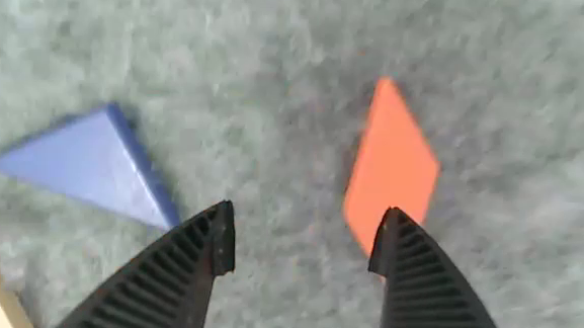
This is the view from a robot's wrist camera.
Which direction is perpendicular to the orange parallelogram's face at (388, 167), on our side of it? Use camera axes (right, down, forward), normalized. x=0.39, y=0.14, z=-0.91
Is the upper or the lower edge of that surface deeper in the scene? lower
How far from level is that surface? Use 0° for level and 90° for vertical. 19°
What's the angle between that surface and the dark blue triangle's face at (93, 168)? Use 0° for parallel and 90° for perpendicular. 21°
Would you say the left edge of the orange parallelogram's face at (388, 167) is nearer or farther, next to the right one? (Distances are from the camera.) nearer
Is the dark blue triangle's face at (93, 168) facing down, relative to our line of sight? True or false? true
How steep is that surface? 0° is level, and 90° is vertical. 3°
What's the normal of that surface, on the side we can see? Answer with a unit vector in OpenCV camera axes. x=0.05, y=0.22, z=-0.97
